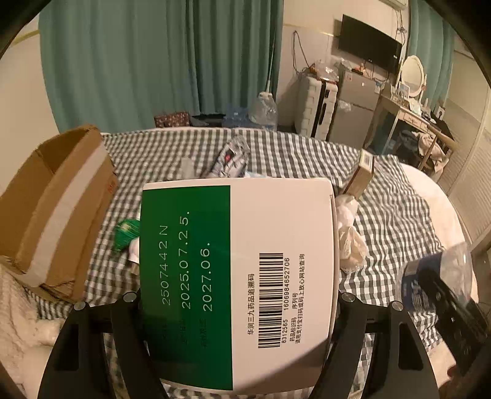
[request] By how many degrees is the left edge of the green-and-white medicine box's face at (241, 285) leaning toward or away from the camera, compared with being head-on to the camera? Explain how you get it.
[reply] Normal (right, down, forward): [-0.01, -0.21, -0.98]
Result: 2° away.
